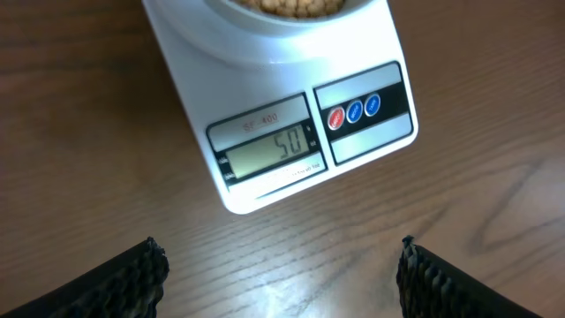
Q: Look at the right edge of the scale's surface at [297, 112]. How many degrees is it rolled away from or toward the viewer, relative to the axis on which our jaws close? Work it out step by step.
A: Normal (right, down, forward): [0.27, 0.13, -0.95]
Line between the fingertips: [1.00, 0.01, -0.01]
Result: 16 deg away from the viewer
